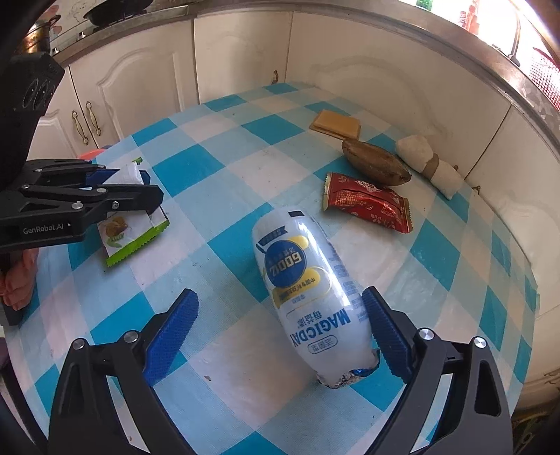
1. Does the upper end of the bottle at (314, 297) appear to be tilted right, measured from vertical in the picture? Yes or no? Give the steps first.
Ends: upper (273, 209); lower (354, 383)
Result: No.
